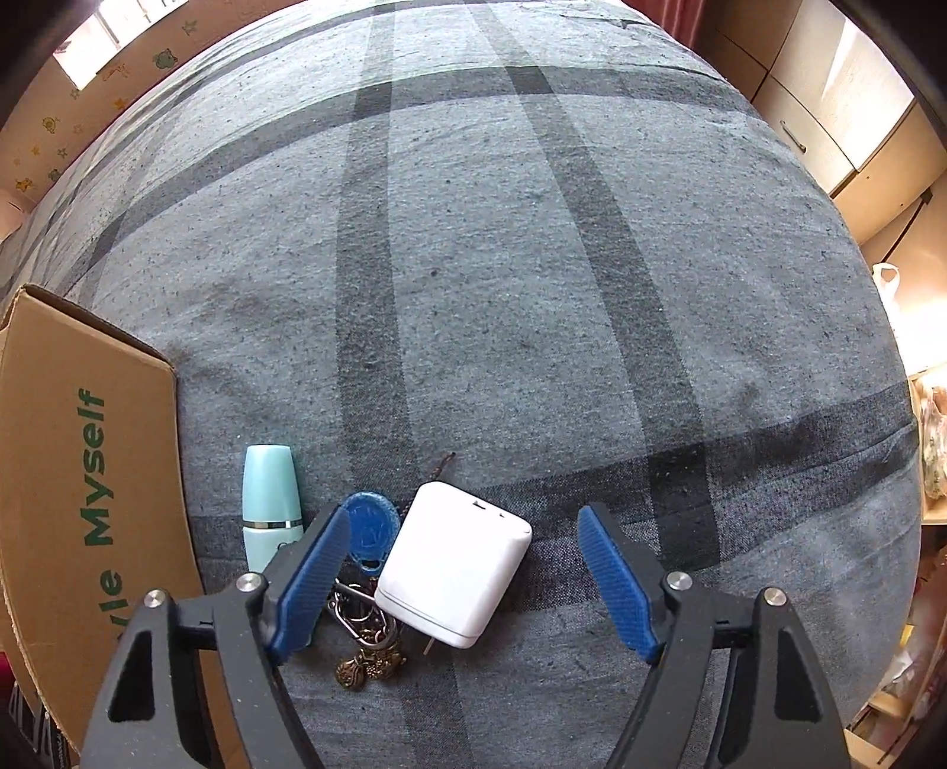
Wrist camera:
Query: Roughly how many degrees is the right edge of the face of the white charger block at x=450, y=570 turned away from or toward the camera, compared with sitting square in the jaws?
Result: 11 degrees toward the camera
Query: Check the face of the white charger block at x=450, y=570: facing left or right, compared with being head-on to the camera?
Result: Left
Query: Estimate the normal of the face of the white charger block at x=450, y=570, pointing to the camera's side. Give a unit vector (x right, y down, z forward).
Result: x=-0.16, y=-0.23, z=-0.96
